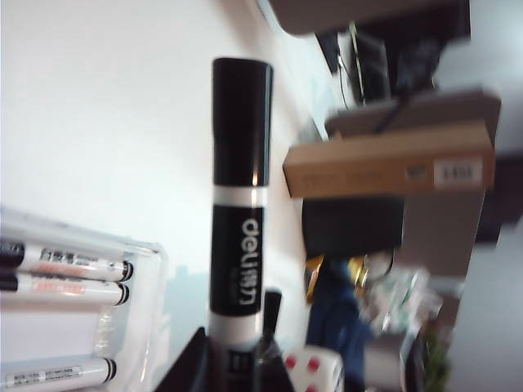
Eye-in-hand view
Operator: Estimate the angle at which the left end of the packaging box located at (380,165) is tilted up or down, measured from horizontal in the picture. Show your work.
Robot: Ends: left (284,176); right (494,152)
Result: down by 7°
